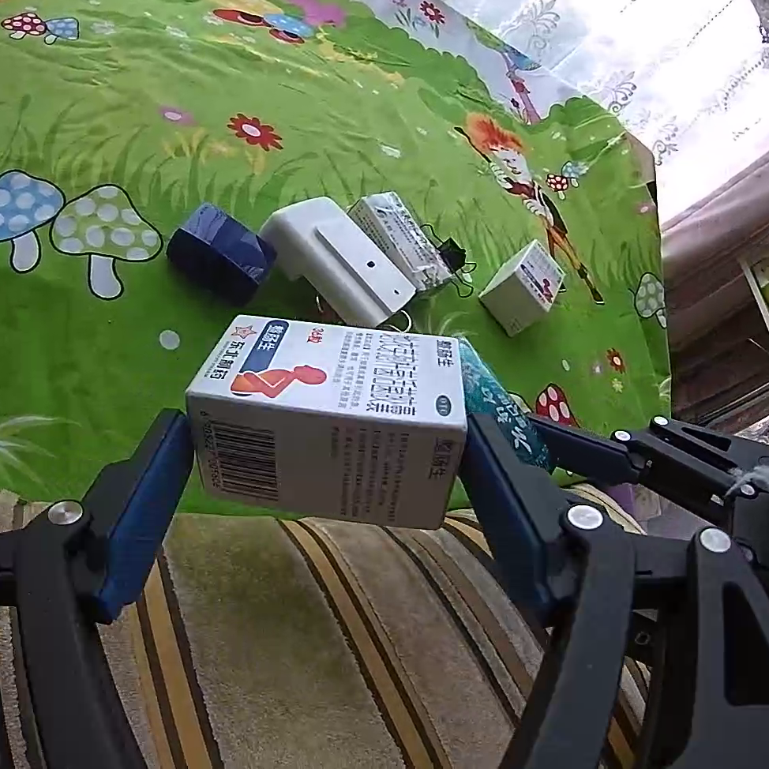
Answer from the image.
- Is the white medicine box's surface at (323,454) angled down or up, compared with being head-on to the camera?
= down
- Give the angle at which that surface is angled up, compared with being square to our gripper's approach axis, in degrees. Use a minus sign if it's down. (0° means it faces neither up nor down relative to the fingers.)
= -8
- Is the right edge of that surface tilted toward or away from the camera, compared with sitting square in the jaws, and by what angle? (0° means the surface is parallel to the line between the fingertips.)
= 9° toward the camera
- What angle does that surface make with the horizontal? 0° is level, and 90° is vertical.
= 67°
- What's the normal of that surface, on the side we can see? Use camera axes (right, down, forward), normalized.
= x=-0.04, y=0.56, z=-0.83
